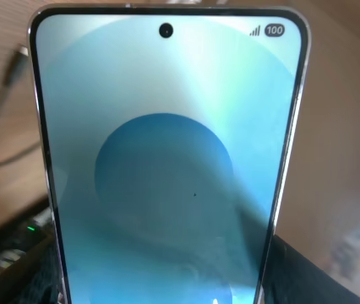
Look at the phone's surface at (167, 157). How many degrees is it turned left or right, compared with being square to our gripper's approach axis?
left by 1°
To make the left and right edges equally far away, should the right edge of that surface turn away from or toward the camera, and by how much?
0°
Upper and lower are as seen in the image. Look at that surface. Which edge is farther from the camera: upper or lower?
lower
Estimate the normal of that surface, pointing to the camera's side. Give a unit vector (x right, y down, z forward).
(0.04, 0.34, -0.94)
